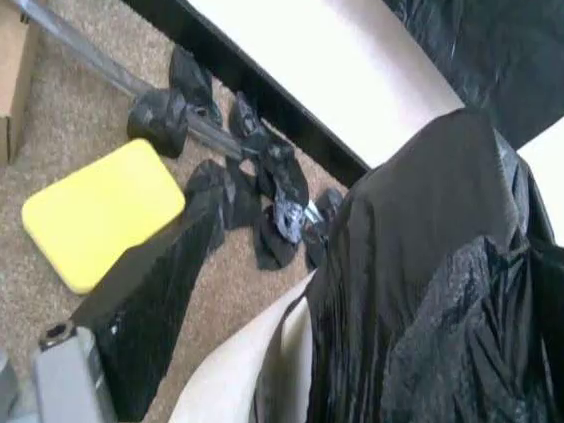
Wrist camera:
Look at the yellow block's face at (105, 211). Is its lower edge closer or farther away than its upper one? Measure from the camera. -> closer
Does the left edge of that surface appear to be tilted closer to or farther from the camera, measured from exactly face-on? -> closer
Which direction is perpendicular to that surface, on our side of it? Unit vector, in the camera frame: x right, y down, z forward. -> (0.60, -0.33, -0.73)
